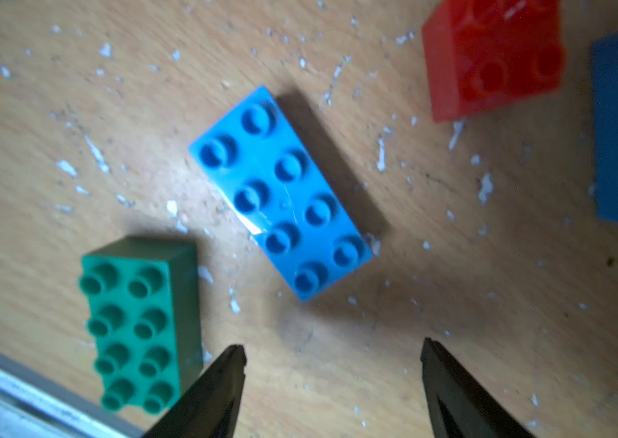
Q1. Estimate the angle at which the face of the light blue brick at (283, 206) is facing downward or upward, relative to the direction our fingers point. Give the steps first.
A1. Normal (right, down, forward): [-0.02, 0.28, -0.96]
Fingers: [0.07, -0.45, 0.89]
Result: 10 degrees upward

